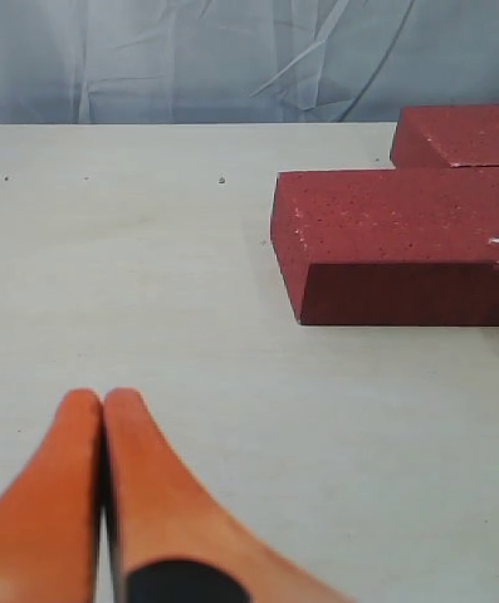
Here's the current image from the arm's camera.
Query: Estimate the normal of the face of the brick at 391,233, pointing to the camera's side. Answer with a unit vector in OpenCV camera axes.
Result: [0.10, -0.78, -0.62]
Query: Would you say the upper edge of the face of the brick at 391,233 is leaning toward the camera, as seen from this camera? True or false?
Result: False
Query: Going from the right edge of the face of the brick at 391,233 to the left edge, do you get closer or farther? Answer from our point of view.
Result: Closer
